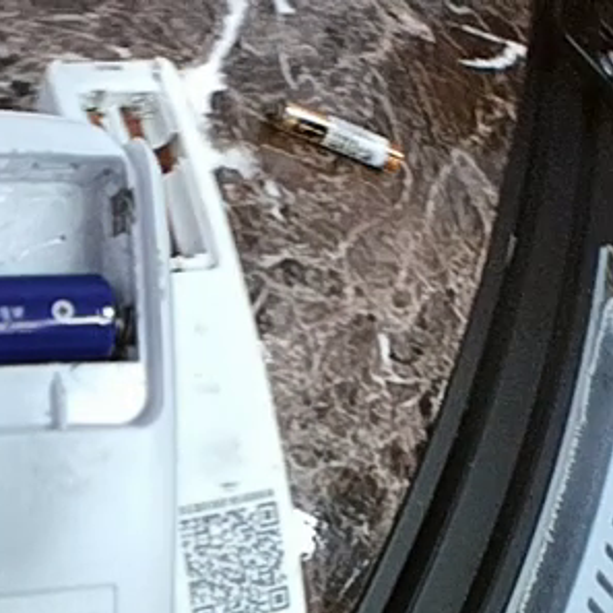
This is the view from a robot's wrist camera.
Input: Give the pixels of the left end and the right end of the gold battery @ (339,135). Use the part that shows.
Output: (273,111) and (403,162)
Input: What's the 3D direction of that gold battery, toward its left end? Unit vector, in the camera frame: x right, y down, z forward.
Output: [-0.85, -0.23, -0.47]
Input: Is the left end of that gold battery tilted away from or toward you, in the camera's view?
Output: toward
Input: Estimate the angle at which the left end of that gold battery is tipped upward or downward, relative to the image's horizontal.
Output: 22 degrees up
